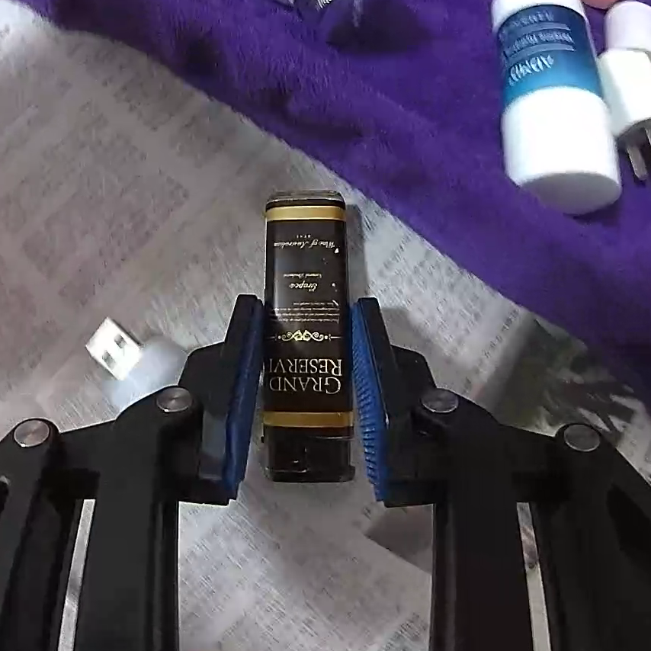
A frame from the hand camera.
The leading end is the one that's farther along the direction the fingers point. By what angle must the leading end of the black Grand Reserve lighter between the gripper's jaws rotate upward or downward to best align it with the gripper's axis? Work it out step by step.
Ends: upper column 305, row 191; lower column 307, row 482
Axis, lower to upper (right, down, forward): x=-0.02, y=-0.99, z=0.12
Fingers: x=-0.04, y=-0.52, z=0.85
Result: Turn it 52° down.
